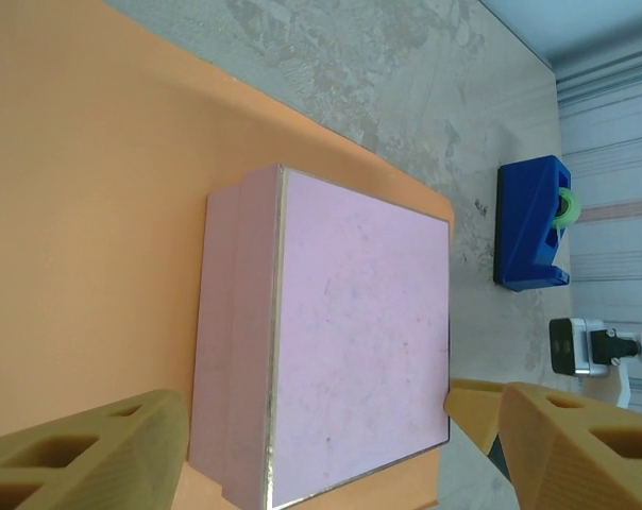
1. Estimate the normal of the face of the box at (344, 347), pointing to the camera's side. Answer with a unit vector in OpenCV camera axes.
[0.67, -0.07, -0.74]
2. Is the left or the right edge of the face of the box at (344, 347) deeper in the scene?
Right
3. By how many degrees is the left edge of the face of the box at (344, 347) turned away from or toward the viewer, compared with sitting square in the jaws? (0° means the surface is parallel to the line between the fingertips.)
44 degrees toward
